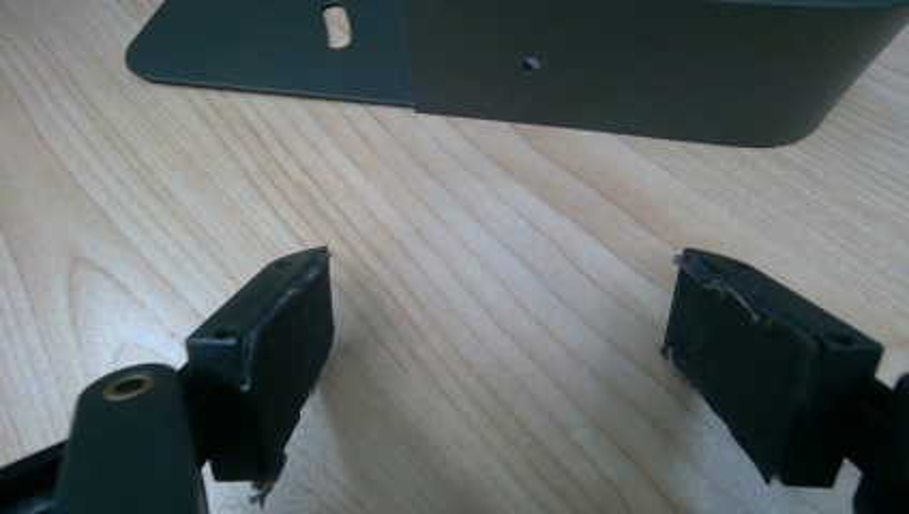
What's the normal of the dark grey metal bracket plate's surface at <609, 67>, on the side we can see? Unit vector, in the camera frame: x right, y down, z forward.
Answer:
[-0.15, 0.86, -0.49]
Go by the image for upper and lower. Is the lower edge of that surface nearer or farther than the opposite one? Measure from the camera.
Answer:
Farther.
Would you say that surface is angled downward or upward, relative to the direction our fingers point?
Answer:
Downward.
